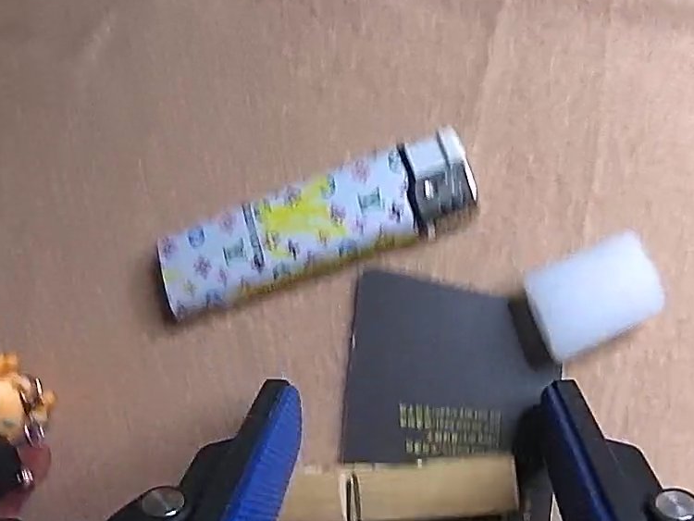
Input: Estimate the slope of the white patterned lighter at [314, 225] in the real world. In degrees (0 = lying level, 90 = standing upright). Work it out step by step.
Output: Ends: right [471, 166]; left [158, 288]
Axis, left to right (right, down, forward): x=0.93, y=-0.36, z=-0.09
Up: x=-0.19, y=-0.28, z=-0.94
Result: 0°
